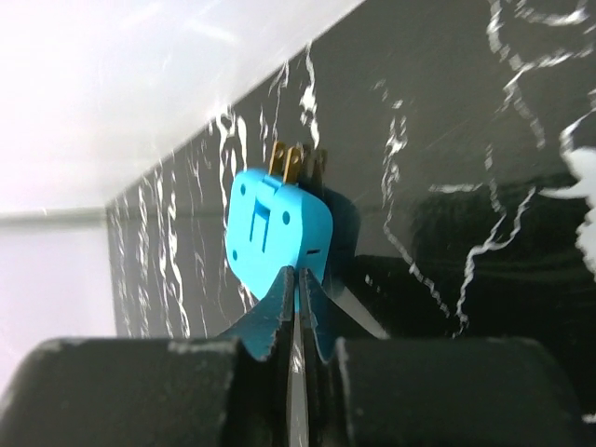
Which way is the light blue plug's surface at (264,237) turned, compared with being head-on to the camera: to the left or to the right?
To the left.

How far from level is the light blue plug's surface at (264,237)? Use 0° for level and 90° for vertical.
2°.

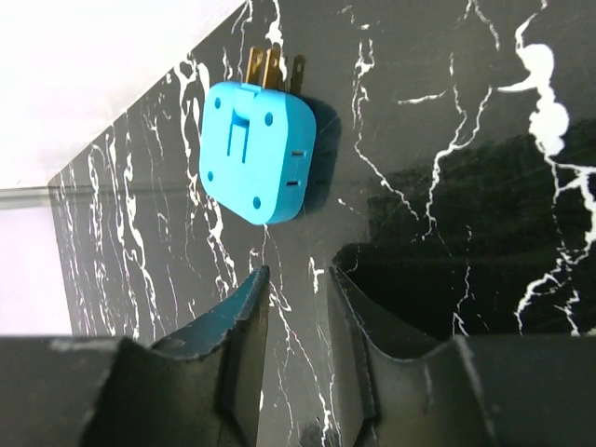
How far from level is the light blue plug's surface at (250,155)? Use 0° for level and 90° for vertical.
0°.

